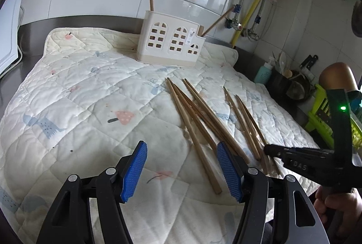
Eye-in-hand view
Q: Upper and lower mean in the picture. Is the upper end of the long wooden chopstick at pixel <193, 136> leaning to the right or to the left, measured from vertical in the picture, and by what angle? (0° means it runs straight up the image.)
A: left by 25°
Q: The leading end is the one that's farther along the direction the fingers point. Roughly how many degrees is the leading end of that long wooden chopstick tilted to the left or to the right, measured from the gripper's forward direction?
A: left by 19°
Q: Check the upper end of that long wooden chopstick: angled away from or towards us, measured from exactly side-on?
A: away
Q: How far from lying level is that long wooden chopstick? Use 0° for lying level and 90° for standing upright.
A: 0°
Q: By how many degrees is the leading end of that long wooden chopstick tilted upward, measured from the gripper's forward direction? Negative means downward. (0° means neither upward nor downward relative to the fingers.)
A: 25
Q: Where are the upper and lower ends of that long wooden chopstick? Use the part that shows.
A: <166, 78> and <219, 193>
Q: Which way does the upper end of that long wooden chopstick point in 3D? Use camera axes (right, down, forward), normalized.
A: x=-0.29, y=-0.70, z=0.66
